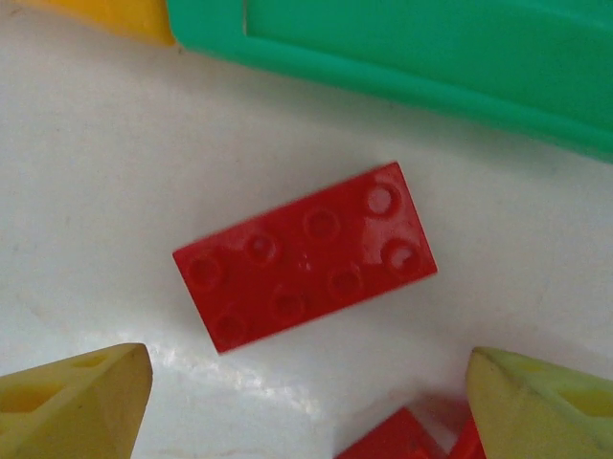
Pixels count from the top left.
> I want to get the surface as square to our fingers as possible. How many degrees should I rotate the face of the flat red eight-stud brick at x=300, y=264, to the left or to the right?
turn it 2 deg to the right
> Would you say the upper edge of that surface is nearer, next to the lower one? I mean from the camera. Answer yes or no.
yes
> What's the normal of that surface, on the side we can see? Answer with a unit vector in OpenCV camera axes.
[-0.04, 0.13, -0.99]
